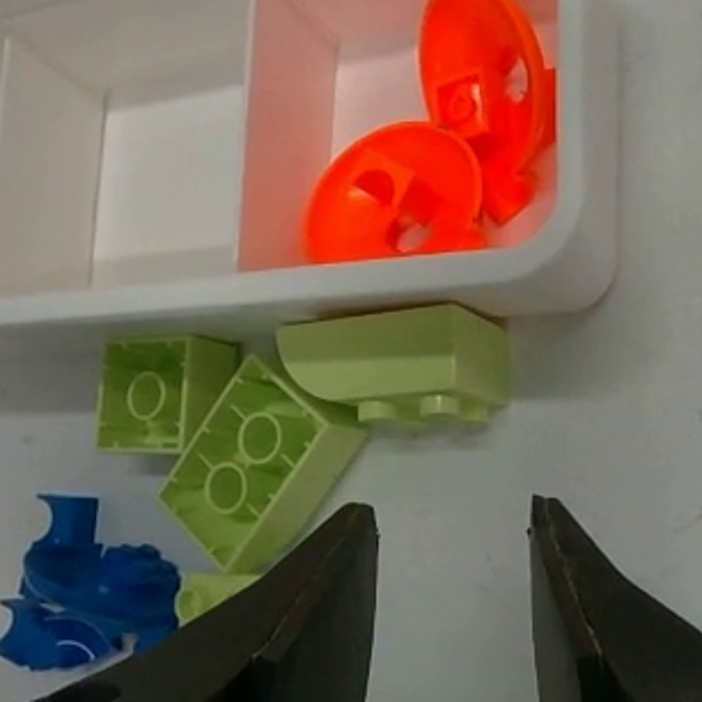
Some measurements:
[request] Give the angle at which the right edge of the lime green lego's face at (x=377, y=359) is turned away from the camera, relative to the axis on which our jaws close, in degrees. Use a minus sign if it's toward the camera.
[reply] -23
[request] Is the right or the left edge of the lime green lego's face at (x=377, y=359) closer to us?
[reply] Right
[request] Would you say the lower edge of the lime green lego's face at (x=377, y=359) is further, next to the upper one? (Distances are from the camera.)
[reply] No
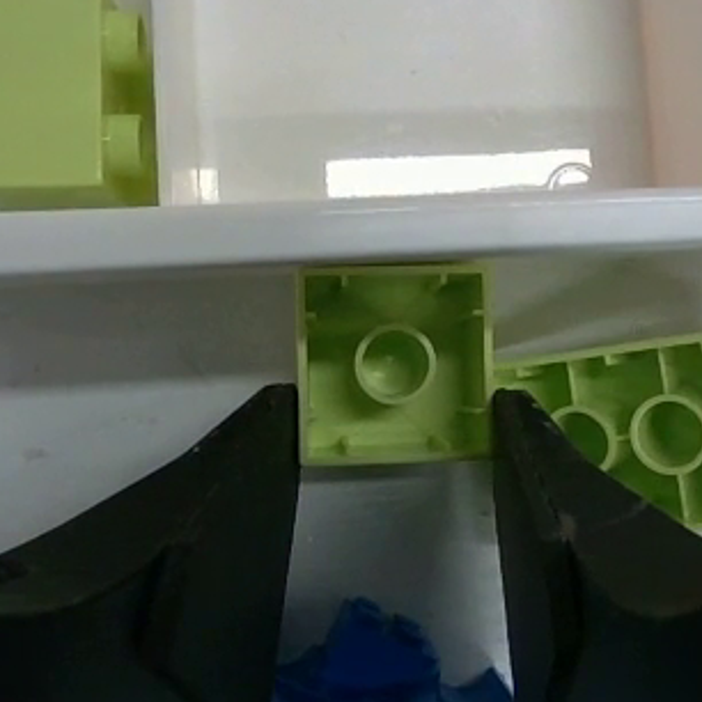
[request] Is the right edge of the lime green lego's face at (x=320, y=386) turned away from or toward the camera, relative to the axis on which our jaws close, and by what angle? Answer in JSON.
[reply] {"direction": "away", "degrees": 6}
